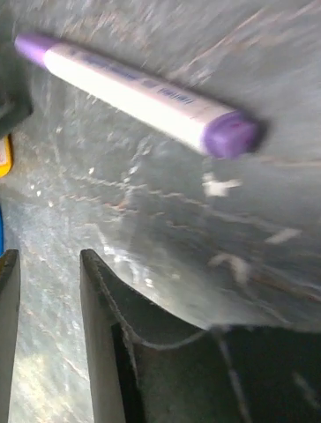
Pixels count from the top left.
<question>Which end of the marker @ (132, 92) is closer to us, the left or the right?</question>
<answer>right</answer>
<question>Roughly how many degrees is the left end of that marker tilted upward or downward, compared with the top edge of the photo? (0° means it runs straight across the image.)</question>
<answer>up by 26°</answer>
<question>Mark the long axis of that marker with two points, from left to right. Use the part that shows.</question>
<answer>(16, 37) and (252, 149)</answer>
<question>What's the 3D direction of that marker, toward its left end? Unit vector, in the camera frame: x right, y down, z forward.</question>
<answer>x=-0.64, y=-0.52, z=0.57</answer>
